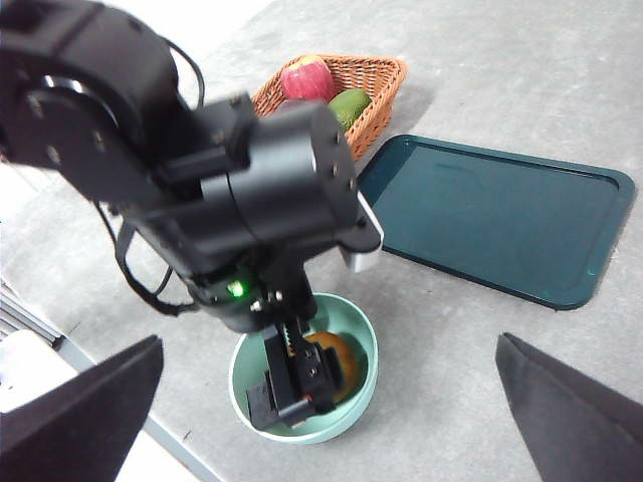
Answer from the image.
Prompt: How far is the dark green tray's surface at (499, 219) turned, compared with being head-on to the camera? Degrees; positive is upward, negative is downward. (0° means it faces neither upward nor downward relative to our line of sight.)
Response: 41

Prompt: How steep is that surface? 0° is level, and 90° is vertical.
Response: 0 degrees

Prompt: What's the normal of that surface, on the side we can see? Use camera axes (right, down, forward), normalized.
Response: (-0.30, -0.62, -0.72)

